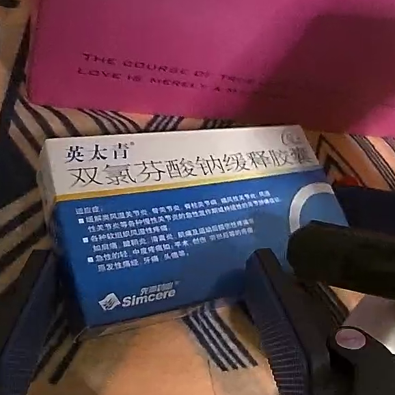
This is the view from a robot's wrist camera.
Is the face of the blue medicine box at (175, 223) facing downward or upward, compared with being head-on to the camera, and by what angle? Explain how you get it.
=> Normal (right, down, forward): [0.36, -0.43, -0.83]
Result: Up by 23°
